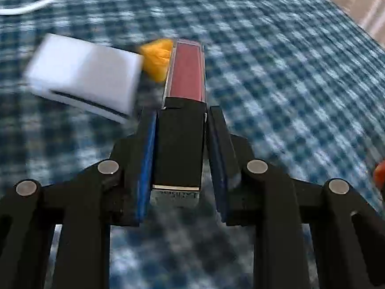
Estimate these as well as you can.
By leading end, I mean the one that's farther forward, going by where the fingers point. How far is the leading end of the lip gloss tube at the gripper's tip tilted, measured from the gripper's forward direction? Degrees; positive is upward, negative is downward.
26
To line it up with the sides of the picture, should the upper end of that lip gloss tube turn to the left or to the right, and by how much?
Turn it to the left by 5°.
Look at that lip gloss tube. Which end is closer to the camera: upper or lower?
The lower end.
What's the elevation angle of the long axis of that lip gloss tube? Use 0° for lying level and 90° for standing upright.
2°.
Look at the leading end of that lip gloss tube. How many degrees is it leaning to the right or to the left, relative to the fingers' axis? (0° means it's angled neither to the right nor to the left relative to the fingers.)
To the right by 5°.
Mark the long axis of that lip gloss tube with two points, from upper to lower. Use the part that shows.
(x=189, y=40) and (x=174, y=205)
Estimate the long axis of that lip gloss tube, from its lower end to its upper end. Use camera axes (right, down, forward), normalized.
(0.05, -0.88, 0.46)
